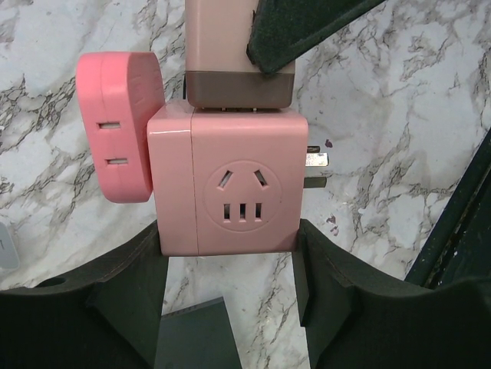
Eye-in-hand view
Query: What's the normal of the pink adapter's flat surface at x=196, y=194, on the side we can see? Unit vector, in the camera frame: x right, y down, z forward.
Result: x=0.10, y=0.40, z=-0.91
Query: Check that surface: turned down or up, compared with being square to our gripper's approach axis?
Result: up
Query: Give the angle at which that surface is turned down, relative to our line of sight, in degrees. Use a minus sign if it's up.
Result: 25
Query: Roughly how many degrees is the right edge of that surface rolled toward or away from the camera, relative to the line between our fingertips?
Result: 6 degrees away from the camera
